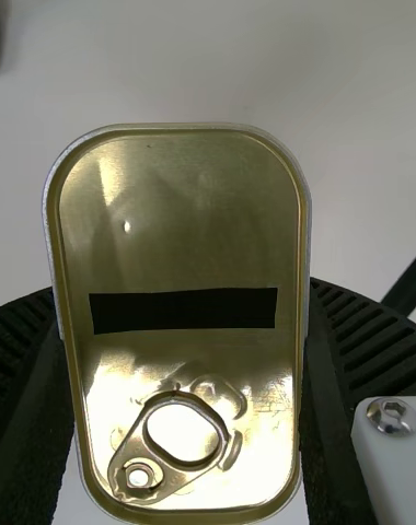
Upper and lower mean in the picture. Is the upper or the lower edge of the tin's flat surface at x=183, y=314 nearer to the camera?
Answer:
upper
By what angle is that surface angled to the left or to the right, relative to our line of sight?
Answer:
4 degrees left
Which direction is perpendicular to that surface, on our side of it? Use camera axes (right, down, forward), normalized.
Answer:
(-0.02, 0.16, -0.99)
